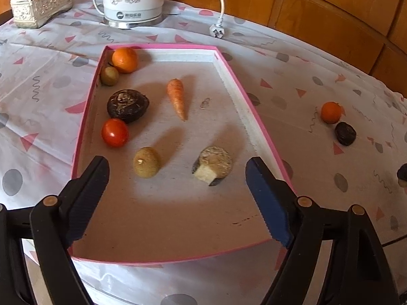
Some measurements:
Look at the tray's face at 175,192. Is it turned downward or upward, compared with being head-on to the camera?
upward
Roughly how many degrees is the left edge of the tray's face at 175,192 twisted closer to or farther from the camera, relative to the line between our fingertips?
closer to the camera by 5 deg
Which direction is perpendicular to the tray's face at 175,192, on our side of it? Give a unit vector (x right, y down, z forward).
(0.20, -0.56, -0.81)
